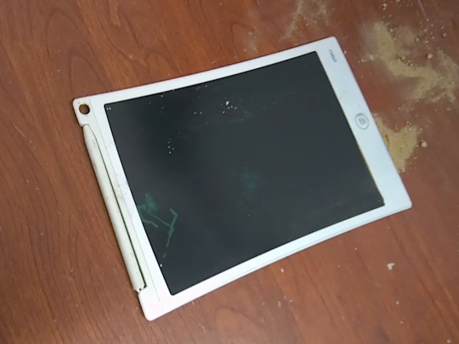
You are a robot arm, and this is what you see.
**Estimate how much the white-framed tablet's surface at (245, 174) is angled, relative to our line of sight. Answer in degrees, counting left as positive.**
-32

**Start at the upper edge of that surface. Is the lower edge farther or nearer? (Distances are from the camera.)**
Nearer

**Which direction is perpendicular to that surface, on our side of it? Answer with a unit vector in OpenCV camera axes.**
x=0.48, y=-0.30, z=-0.82

